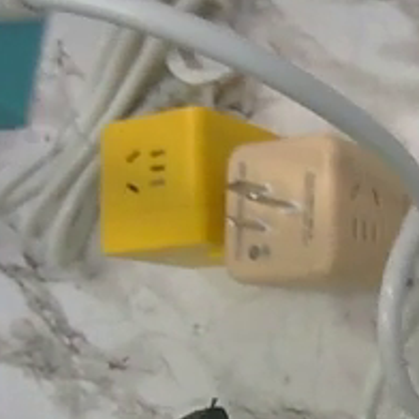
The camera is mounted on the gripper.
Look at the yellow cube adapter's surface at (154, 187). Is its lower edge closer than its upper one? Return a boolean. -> True
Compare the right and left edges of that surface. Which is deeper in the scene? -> Left.
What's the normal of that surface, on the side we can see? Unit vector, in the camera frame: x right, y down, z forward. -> [-0.67, -0.15, -0.72]
